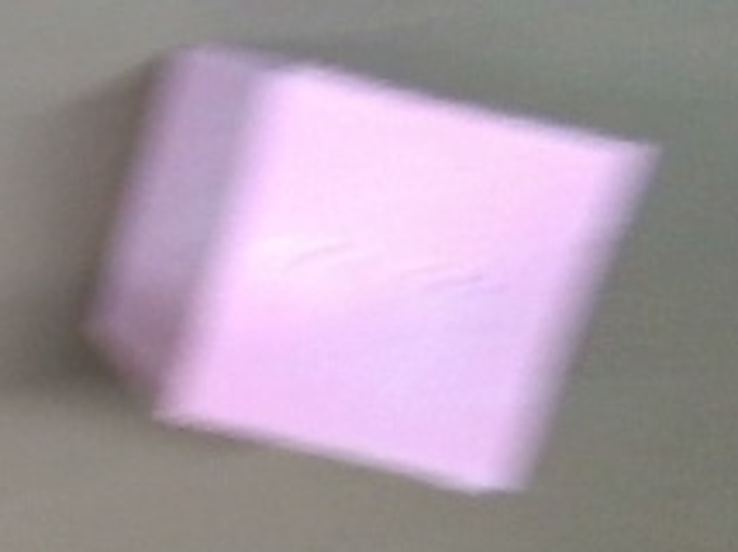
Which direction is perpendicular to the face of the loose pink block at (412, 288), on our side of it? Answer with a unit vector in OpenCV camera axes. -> (0.36, 0.25, -0.90)
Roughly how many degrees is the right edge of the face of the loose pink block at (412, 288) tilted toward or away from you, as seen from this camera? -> away from me by 24 degrees
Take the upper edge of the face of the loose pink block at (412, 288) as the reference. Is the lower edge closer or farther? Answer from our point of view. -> farther
